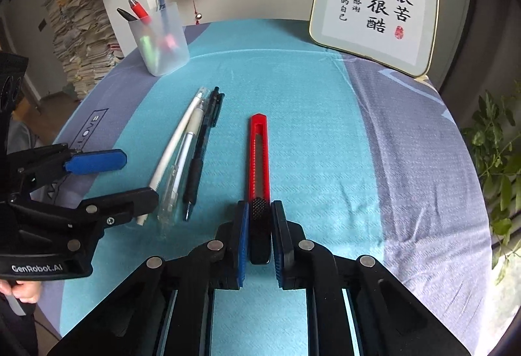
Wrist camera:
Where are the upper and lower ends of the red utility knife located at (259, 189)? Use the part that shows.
(258, 113) and (260, 264)
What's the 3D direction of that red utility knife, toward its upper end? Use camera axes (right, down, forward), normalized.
x=-0.01, y=-0.85, z=0.52
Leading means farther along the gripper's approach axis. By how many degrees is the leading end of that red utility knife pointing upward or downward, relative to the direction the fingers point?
up by 37°
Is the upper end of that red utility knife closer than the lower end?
no
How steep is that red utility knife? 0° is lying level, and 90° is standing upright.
2°
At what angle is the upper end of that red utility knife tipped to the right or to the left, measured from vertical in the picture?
left by 1°
